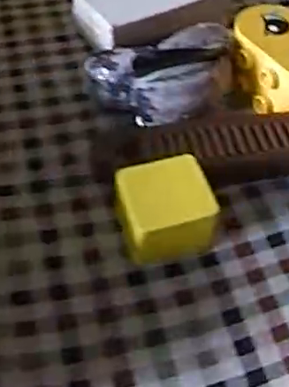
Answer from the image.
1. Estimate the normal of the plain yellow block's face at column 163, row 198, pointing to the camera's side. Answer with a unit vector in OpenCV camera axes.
[0.01, -0.58, -0.81]
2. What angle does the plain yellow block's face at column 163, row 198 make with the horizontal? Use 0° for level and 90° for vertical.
2 deg
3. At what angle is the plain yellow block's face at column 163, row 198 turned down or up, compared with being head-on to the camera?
35 deg up
